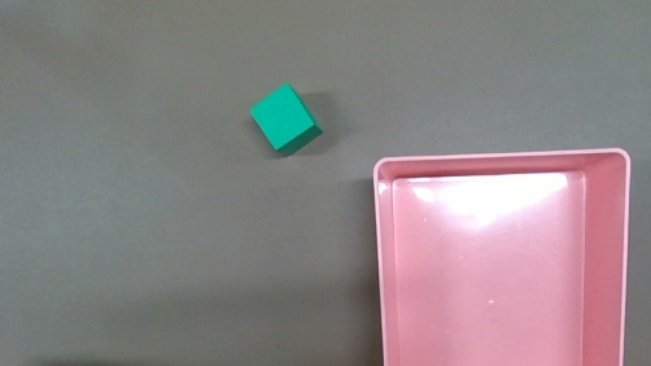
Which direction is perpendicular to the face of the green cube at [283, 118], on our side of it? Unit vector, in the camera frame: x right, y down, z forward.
x=-0.18, y=-0.03, z=-0.98

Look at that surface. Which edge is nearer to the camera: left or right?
The right edge.

